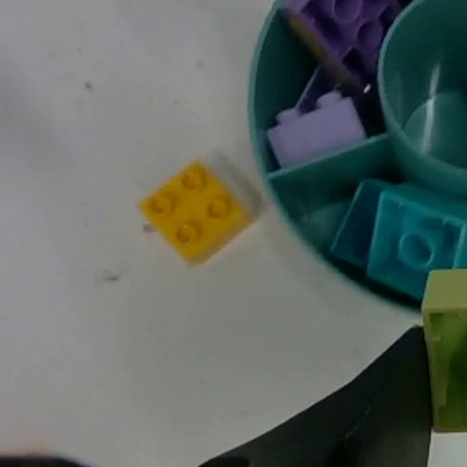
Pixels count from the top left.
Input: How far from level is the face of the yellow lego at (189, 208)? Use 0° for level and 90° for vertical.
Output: 2 deg
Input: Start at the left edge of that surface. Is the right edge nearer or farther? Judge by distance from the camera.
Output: Nearer
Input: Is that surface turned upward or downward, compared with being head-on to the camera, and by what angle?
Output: Up by 12 deg
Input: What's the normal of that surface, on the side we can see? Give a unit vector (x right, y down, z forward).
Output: x=-0.24, y=-0.17, z=-0.96
